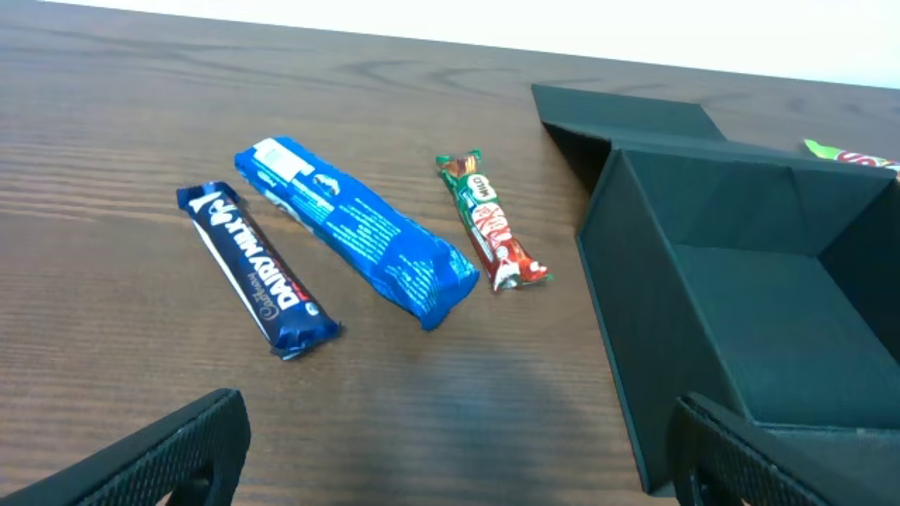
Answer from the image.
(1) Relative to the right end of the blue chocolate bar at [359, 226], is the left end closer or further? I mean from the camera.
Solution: further
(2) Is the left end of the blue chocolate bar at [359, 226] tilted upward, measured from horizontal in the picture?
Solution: yes
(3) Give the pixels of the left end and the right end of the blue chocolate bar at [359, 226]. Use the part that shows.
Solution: [246, 142] and [461, 302]
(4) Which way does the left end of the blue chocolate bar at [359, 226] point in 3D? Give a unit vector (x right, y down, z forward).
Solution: x=-0.78, y=-0.55, z=0.29
